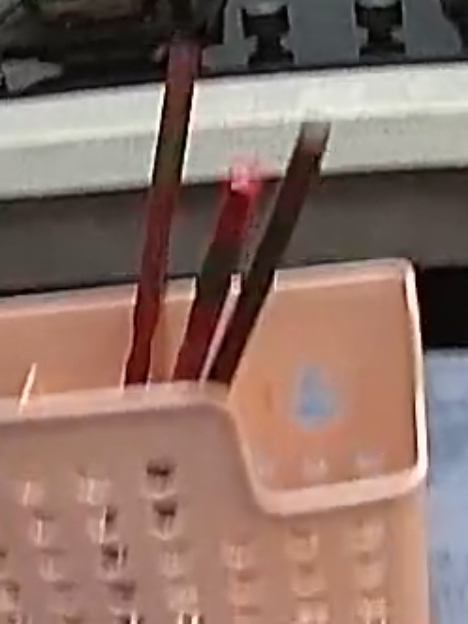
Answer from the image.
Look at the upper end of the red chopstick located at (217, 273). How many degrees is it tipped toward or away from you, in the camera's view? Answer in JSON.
{"direction": "toward", "degrees": 44}
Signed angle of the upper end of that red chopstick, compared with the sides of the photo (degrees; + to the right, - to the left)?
17
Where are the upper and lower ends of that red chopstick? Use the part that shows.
(249, 162) and (183, 383)
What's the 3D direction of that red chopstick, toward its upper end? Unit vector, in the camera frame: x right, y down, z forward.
(0.22, -0.68, -0.70)
